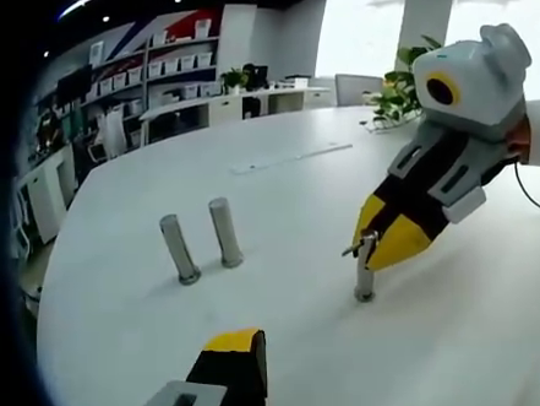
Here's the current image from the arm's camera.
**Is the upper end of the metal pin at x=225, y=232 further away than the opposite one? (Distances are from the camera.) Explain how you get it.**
Ends: upper x=217, y=198; lower x=235, y=266
Axis, lower to upper (right, down, forward): (-0.12, -0.88, -0.45)
Result: Nope

